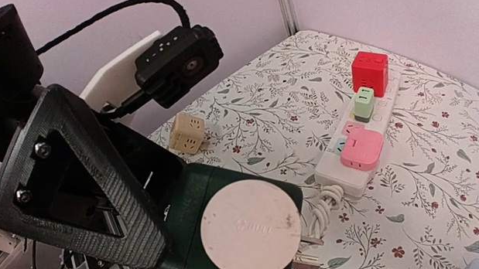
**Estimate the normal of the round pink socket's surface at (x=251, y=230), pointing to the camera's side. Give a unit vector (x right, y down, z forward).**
(-0.01, -0.49, -0.87)

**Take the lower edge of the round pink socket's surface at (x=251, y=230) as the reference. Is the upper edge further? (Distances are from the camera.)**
Yes

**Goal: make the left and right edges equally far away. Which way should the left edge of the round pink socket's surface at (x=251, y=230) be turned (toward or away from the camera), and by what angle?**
Turn it 2 deg away from the camera

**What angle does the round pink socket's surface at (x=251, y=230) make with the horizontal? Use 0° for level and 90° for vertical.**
24 deg

